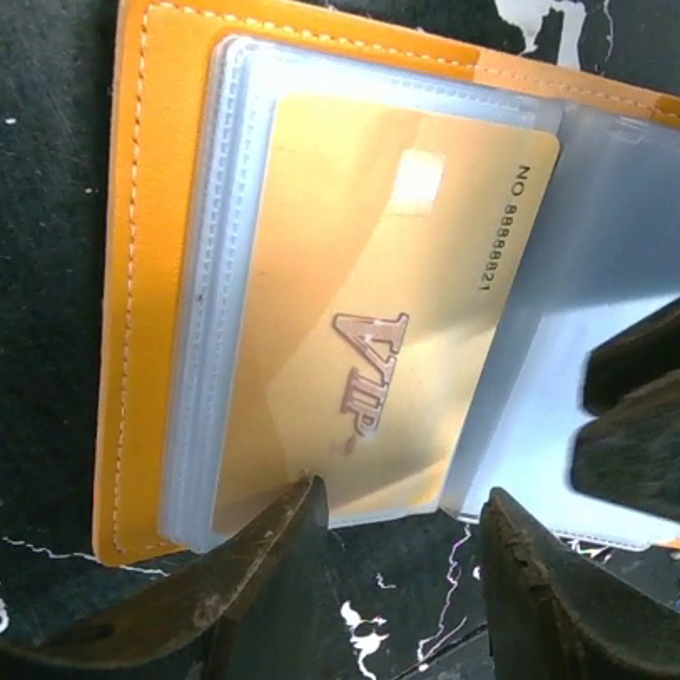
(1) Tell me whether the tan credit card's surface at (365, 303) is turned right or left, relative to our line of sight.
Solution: Right.
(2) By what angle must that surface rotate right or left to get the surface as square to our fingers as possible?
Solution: Turn it left by 29 degrees.
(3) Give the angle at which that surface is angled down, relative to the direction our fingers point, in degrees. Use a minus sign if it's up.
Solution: -14
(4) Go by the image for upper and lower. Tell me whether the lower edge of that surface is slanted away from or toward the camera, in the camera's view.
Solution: Away from the camera.
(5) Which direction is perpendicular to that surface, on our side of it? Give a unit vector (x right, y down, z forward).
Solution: x=0.40, y=0.45, z=-0.80
